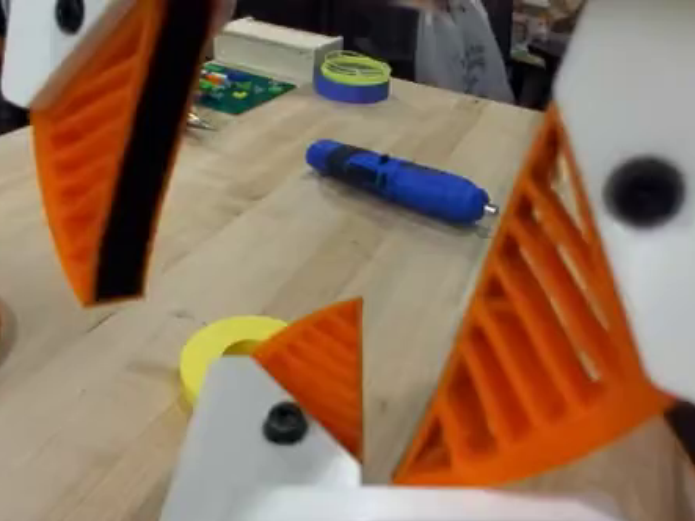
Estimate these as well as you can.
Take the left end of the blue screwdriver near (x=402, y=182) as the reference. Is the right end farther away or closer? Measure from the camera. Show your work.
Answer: Ends: right (x=496, y=215); left (x=308, y=148)
Axis, left to right (right, down, forward): x=0.83, y=0.36, z=-0.42
Result: Closer
